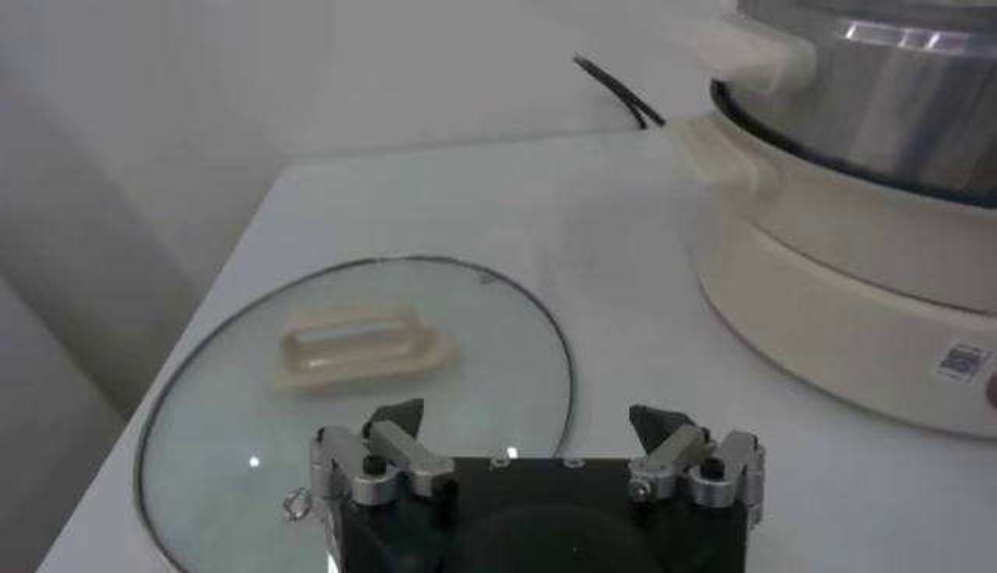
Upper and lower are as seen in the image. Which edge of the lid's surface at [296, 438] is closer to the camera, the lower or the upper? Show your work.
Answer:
Normal (right, down, forward): x=-0.06, y=-0.77, z=-0.64
Result: lower
